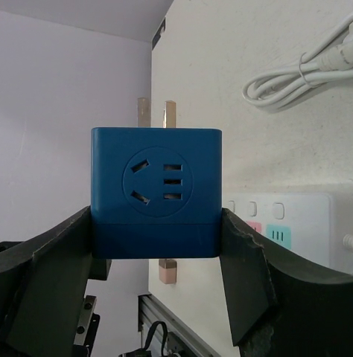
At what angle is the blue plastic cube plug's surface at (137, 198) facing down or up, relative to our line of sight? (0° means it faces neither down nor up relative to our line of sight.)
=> down by 5°
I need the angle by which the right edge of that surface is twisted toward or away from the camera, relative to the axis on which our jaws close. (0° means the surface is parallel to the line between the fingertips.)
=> away from the camera by 6°
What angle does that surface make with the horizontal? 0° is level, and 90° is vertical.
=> 75°
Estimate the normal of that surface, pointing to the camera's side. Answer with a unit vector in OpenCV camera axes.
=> (0.12, 0.01, -0.99)
